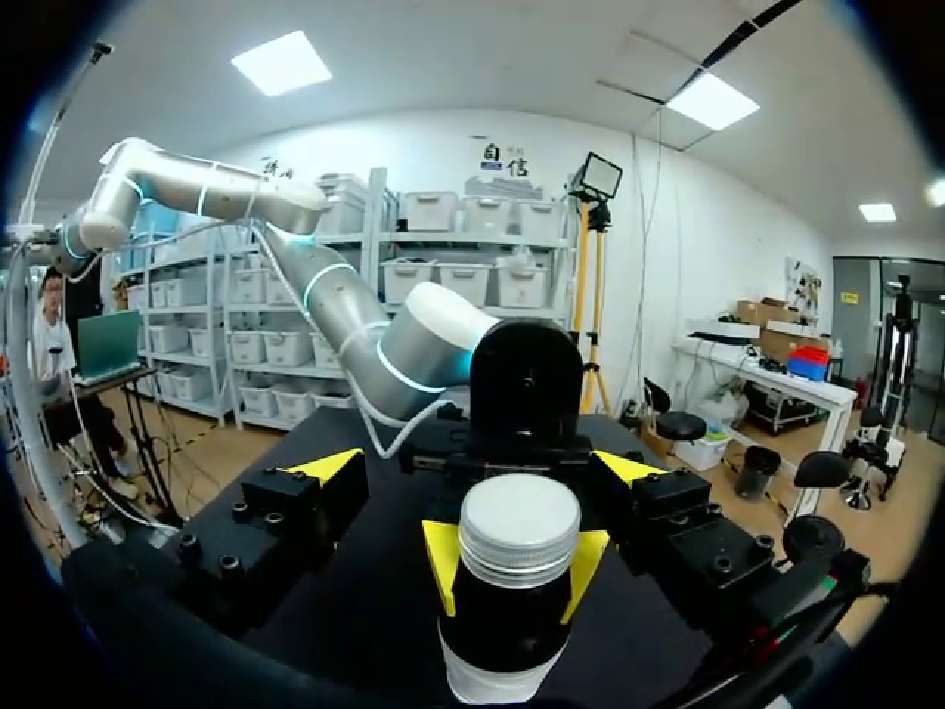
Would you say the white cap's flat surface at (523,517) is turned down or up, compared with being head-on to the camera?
up
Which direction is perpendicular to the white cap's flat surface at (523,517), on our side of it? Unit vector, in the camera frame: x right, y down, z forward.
(0.04, -0.97, -0.23)
